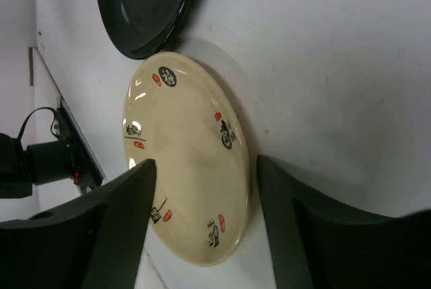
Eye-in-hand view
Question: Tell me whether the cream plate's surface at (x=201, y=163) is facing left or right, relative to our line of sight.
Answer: left

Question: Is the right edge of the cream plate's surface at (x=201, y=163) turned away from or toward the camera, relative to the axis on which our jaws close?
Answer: toward the camera

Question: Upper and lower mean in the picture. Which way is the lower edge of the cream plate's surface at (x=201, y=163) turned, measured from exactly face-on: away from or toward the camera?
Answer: away from the camera

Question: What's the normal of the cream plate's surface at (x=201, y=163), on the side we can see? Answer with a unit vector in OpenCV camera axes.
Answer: x=-0.74, y=0.19, z=-0.65

